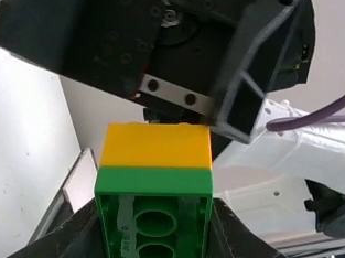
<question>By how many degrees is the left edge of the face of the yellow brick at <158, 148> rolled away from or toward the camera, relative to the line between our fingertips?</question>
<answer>toward by 2 degrees</answer>
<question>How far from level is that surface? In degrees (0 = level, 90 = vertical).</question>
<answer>79 degrees</answer>
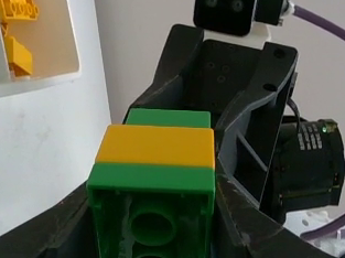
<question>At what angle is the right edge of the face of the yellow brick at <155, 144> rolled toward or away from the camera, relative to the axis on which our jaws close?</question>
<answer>away by 3 degrees</answer>
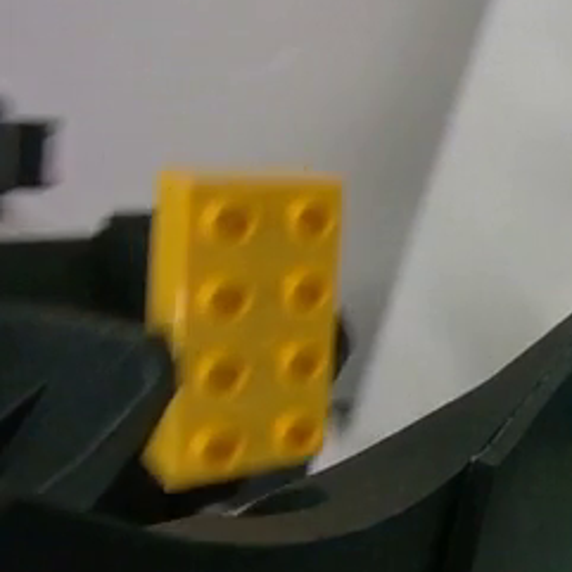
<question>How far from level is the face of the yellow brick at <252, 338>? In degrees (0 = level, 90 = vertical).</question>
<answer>89 degrees</answer>
